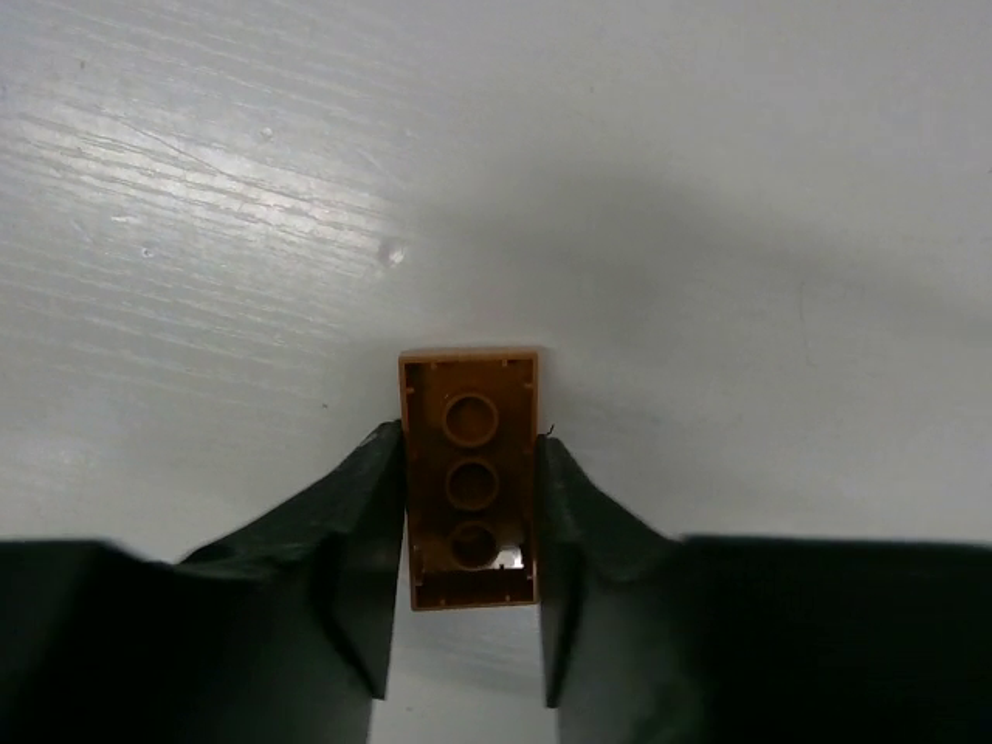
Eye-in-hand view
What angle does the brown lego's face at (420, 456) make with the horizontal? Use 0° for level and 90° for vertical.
3 deg
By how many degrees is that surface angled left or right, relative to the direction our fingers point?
5 deg right
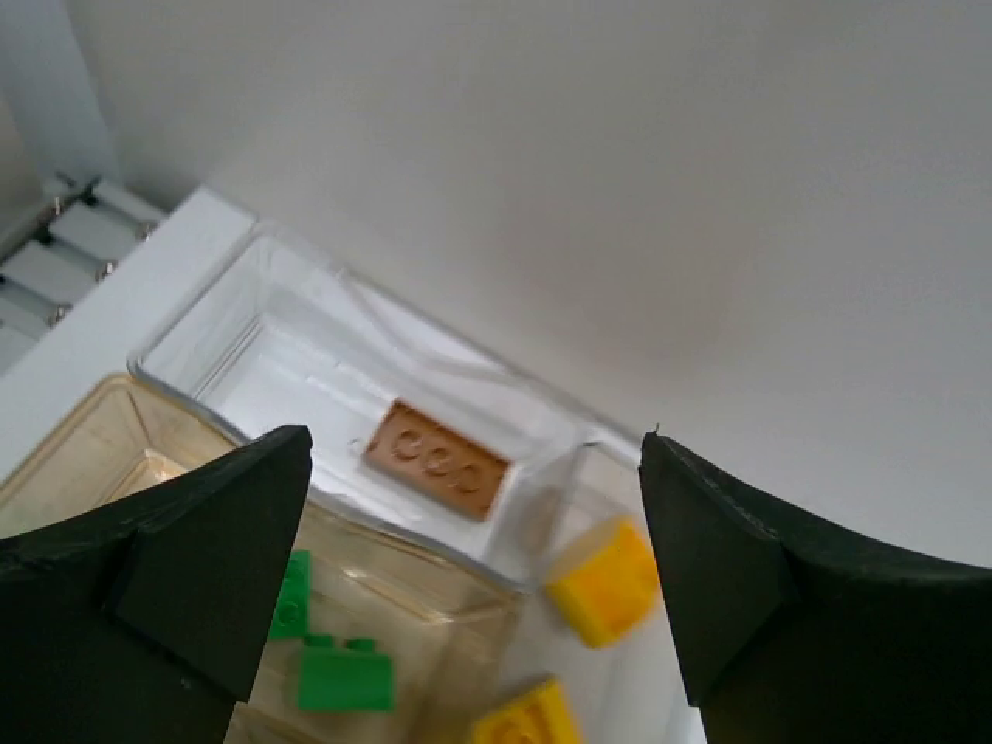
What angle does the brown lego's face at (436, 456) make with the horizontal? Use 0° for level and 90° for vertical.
5 deg
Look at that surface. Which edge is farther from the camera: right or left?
the right edge
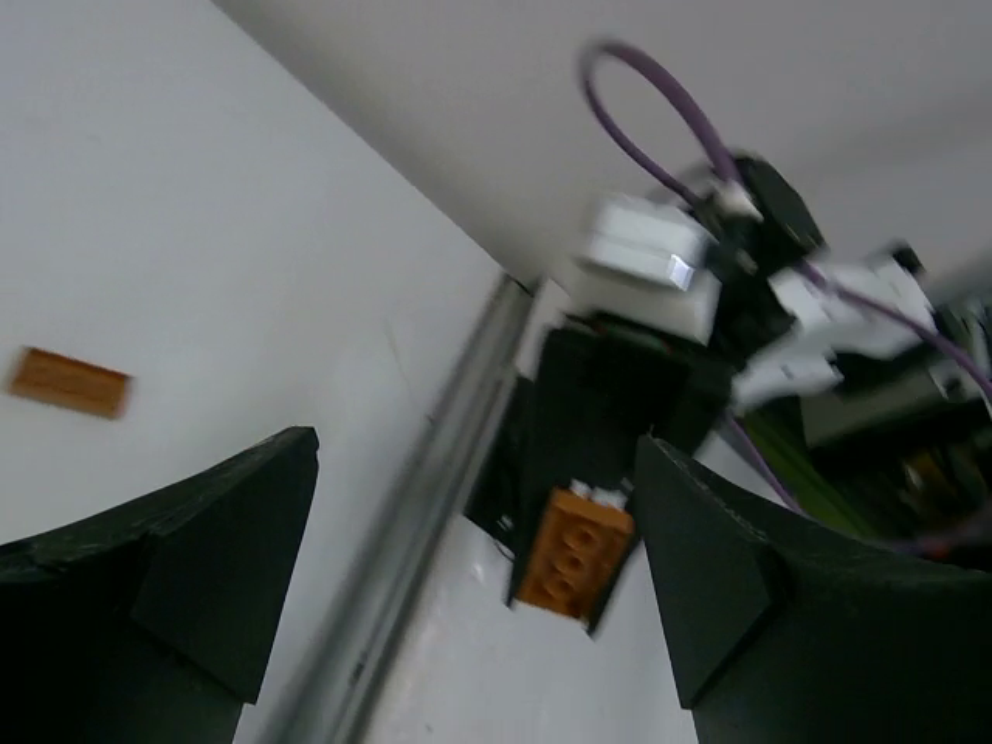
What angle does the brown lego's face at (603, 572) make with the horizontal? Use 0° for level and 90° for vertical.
74 deg
